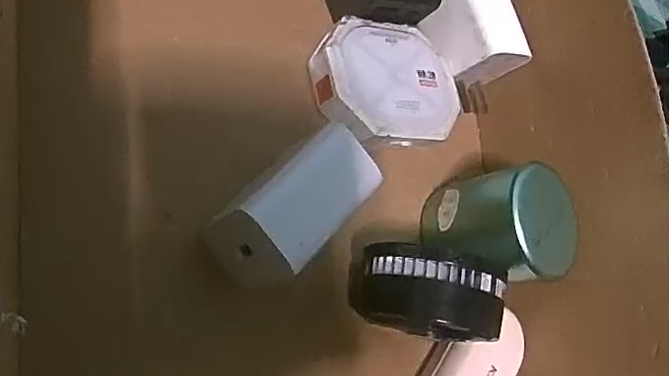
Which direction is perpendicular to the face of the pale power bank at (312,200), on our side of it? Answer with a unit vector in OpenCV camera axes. (0.50, -0.21, -0.84)
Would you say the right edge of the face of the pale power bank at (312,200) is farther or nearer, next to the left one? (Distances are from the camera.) farther
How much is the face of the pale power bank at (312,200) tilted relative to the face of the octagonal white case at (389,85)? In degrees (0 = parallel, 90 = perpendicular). 2 degrees
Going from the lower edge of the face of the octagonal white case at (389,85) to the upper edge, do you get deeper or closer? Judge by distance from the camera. deeper
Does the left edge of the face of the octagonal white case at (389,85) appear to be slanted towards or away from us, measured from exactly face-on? towards
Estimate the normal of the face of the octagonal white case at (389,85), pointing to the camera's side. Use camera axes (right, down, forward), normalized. (0.48, -0.19, -0.86)
